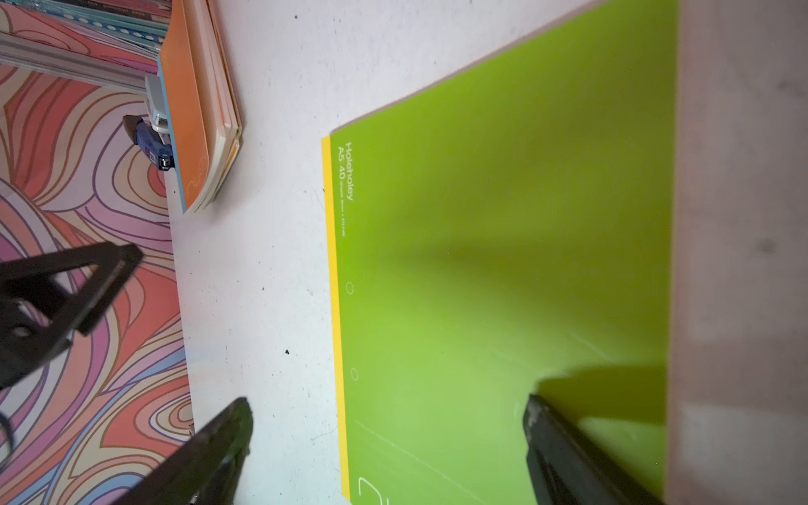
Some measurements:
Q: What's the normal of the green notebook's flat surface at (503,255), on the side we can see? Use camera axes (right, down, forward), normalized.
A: (-0.65, 0.10, -0.75)
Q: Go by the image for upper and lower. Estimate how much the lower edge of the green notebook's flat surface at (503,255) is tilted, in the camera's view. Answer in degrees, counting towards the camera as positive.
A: -7
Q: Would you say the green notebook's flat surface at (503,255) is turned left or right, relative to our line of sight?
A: left
